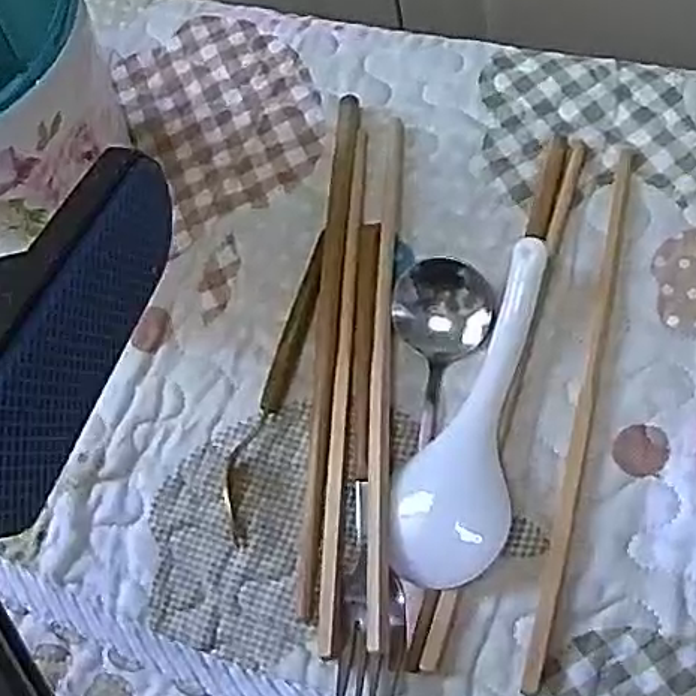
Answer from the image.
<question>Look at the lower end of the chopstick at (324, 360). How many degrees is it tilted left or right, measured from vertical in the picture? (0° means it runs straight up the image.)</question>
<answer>5 degrees left.</answer>
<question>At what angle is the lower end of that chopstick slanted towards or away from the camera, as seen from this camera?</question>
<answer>22 degrees towards.</answer>
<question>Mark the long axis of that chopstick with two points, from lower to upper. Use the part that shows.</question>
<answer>(308, 620) and (350, 96)</answer>
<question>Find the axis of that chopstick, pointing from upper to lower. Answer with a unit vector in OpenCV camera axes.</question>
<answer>x=-0.08, y=0.93, z=-0.37</answer>
